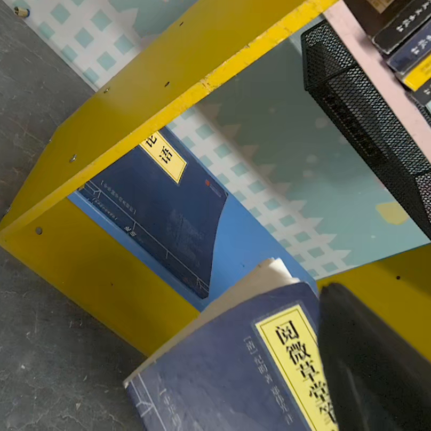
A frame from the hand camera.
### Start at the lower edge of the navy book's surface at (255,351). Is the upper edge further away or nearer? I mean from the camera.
nearer

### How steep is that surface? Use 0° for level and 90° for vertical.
52°

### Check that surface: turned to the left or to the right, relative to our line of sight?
to the right

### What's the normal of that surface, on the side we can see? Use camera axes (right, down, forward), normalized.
(0.24, 0.07, -0.97)

